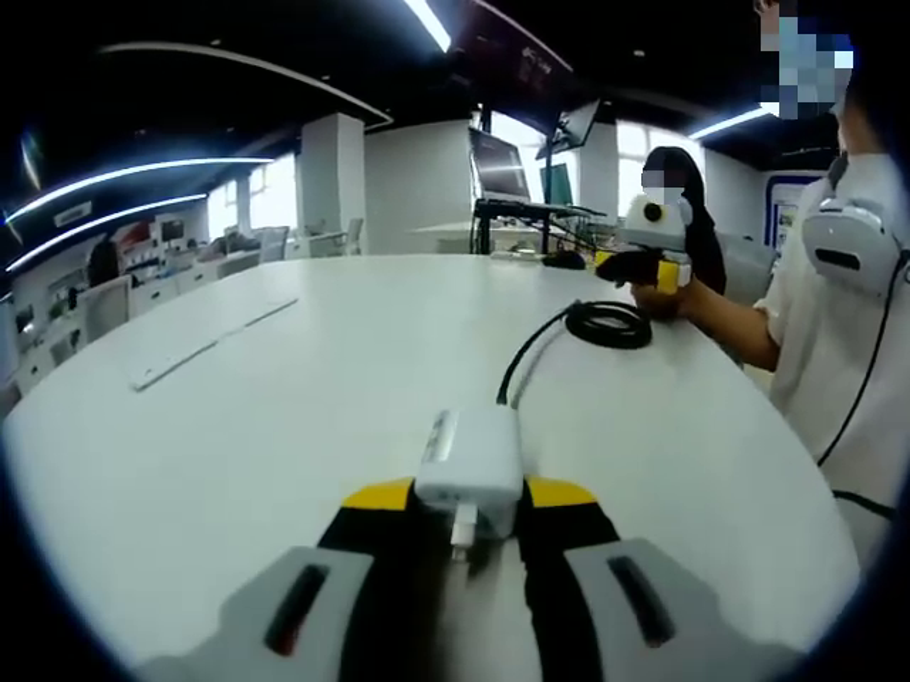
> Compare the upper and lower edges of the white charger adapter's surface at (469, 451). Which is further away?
Upper.
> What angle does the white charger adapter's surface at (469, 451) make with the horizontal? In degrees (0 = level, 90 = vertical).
1°.
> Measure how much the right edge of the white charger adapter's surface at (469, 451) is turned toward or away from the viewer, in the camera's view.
2° away.
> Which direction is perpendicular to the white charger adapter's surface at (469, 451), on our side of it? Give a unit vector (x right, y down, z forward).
x=0.00, y=-0.91, z=-0.42
